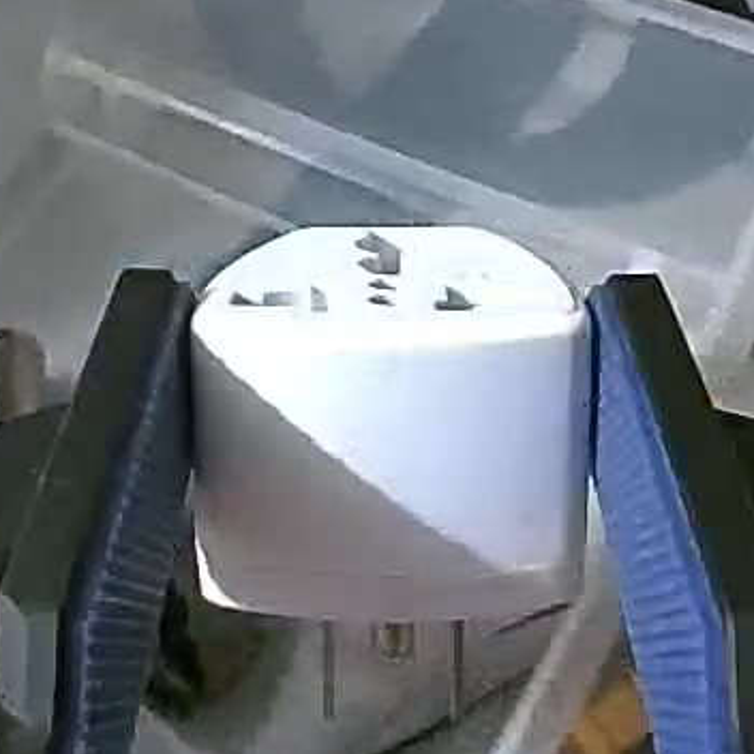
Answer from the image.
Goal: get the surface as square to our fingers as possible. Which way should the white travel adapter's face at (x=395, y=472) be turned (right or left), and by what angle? Turn it 3° right.
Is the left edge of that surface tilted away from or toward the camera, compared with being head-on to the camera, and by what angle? 3° away from the camera.
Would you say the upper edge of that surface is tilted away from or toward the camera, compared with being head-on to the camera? Toward the camera.
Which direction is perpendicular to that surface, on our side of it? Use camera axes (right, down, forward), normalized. [-0.05, 0.44, -0.90]
